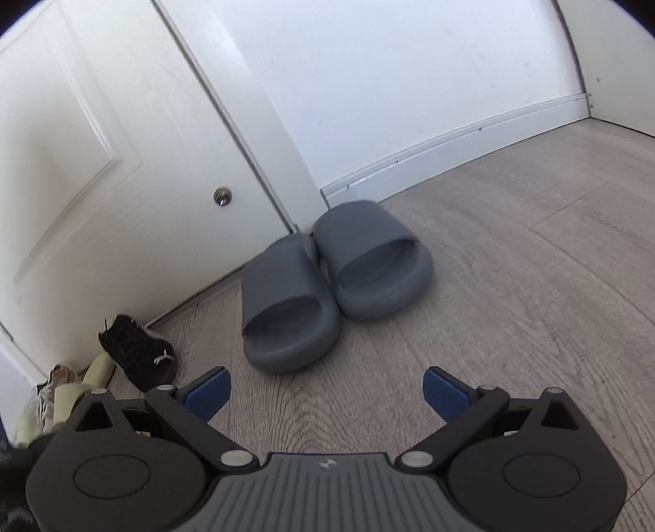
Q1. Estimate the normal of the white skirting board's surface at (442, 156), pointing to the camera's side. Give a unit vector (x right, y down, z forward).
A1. (0.18, 0.43, -0.89)

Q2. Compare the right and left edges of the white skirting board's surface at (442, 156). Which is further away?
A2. Right.

